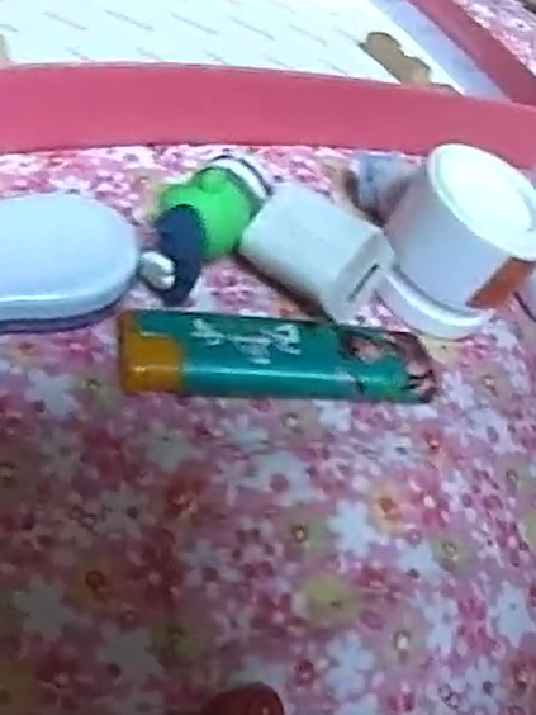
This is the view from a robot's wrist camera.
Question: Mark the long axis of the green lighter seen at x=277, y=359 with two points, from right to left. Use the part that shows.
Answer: x=437, y=375 and x=116, y=351

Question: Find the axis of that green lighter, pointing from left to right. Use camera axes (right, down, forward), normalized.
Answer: (0.93, 0.06, 0.35)

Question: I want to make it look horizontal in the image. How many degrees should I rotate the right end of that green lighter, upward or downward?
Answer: turn it upward by 4 degrees

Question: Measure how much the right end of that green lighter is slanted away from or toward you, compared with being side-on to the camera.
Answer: away from me by 22 degrees

